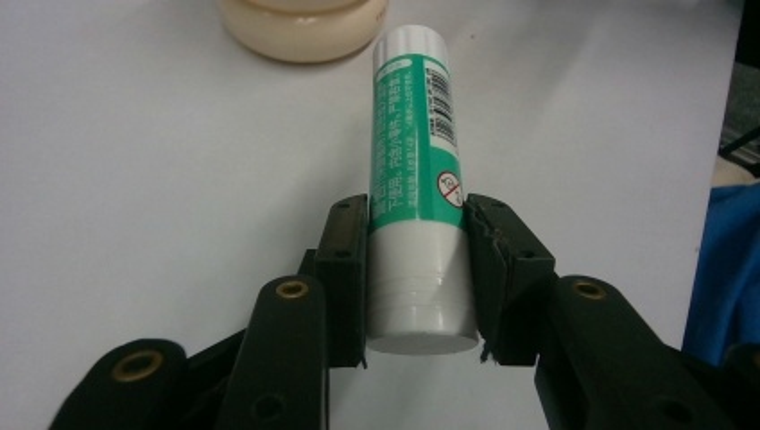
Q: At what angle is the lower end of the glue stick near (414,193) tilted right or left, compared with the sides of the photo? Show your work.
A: Ends: lower (419,354); upper (410,25)
Result: 2 degrees right
